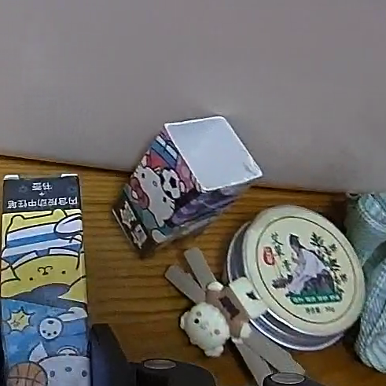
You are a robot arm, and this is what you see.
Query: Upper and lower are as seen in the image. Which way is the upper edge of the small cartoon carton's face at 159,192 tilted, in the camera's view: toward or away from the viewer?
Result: Toward.
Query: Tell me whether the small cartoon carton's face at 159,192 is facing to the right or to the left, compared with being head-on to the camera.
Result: Left.
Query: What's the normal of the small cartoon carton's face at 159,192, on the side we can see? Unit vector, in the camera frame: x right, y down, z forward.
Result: (-0.72, 0.30, -0.62)
